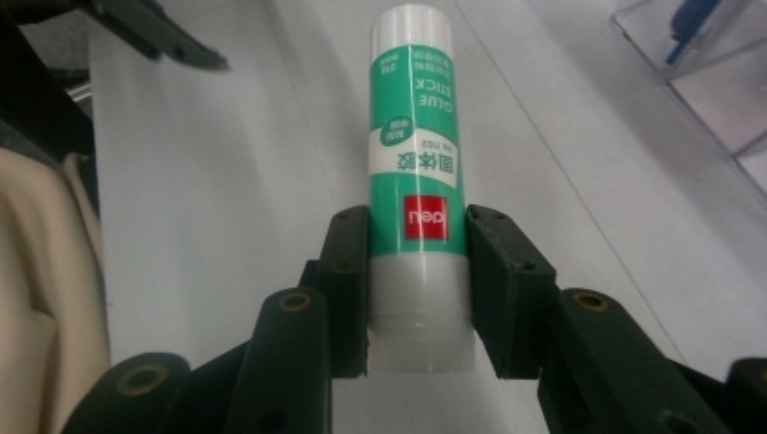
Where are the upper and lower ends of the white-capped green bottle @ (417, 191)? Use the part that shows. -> (406, 4) and (427, 370)
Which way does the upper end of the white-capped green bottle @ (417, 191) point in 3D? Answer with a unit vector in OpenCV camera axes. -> x=-0.04, y=-0.98, z=0.19
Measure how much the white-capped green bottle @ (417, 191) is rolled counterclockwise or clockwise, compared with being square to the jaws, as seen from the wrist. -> CCW by 3°
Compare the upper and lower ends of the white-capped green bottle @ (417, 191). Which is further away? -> upper
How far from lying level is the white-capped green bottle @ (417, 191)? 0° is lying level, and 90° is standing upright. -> 9°
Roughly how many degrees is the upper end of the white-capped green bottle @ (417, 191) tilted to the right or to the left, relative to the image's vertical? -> left by 3°
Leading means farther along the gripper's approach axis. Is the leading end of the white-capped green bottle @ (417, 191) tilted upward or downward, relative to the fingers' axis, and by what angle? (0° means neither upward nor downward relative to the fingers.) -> up by 61°
